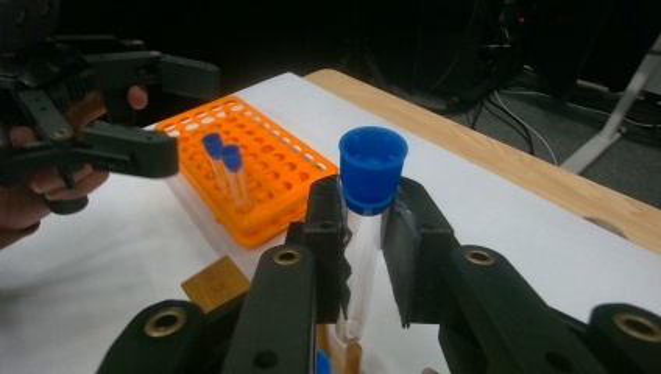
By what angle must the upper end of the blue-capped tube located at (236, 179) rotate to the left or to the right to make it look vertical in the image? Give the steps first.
Ends: upper (229, 145); lower (244, 213)
Result: turn it to the right by 13°
